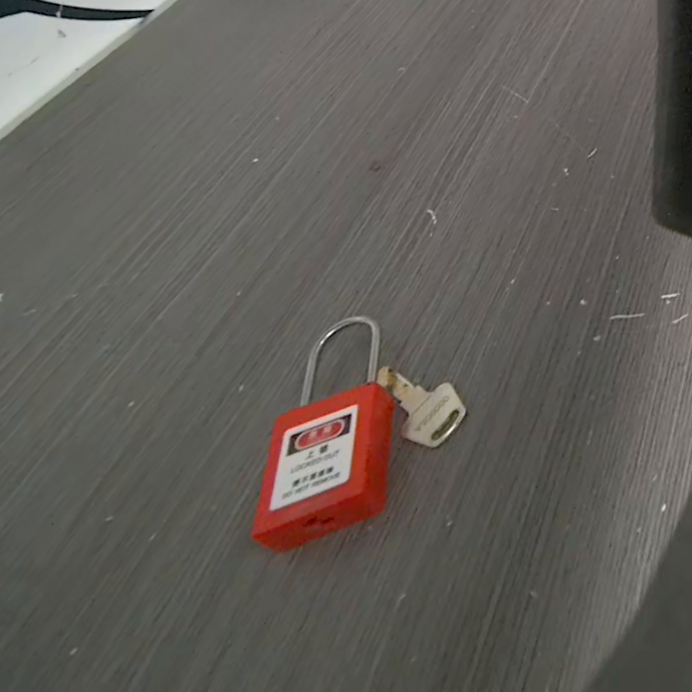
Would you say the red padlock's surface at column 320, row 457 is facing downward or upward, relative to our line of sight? Up
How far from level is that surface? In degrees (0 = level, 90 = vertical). 1°
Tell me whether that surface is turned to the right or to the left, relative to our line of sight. Left
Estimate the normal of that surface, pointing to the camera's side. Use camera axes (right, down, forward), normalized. x=-0.45, y=-0.52, z=-0.72
